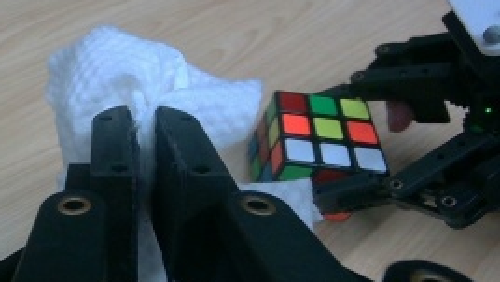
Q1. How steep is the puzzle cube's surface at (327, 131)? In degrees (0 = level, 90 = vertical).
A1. 1 degree

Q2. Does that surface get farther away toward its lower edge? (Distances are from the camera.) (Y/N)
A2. N

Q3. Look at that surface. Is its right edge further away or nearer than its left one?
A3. further away

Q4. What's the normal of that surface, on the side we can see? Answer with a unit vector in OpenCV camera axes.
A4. (0.26, -0.62, -0.73)

